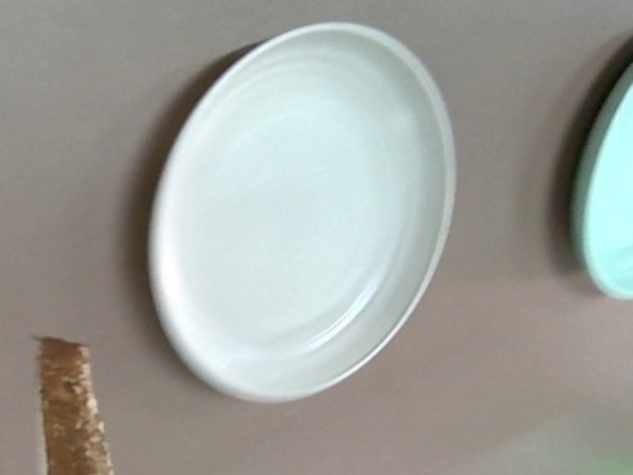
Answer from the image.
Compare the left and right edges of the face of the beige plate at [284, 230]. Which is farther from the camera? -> right
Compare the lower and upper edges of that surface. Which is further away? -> lower
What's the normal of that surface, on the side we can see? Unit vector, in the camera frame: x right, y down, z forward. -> [0.63, 0.13, -0.76]
